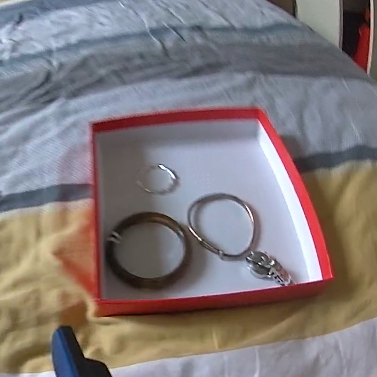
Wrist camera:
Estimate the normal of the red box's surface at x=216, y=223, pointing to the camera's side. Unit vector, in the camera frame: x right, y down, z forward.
[0.09, -0.65, -0.76]
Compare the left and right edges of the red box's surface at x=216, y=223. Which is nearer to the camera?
Left
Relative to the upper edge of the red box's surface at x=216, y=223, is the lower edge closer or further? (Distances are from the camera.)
Closer
